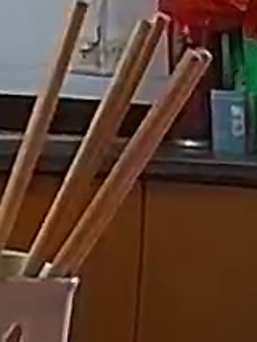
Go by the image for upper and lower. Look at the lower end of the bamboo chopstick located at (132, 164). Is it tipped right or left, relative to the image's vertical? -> left
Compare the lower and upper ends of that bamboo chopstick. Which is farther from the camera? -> lower
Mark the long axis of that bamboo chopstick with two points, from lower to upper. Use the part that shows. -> (57, 278) and (202, 48)
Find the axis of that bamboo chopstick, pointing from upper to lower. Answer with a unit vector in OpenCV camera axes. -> (-0.55, 0.82, 0.15)
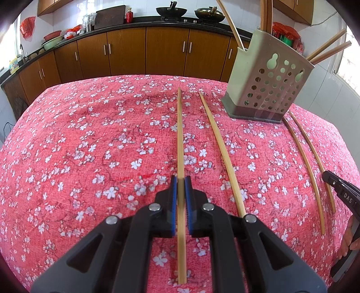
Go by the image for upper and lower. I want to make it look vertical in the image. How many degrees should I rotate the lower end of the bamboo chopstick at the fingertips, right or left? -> turn it 1 deg left
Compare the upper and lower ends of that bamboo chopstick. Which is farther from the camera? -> upper
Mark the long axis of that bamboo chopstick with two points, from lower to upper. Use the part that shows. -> (182, 284) and (179, 87)
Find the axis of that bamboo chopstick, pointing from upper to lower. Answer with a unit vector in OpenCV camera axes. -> (0.01, 0.79, -0.62)
